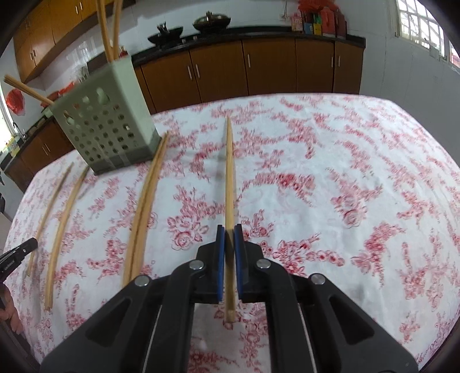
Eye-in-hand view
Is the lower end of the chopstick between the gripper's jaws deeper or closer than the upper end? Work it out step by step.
Ends: lower (230, 322); upper (229, 116)
Axis, upper to lower (right, down, forward): [0.00, 0.73, -0.68]
Result: Closer.

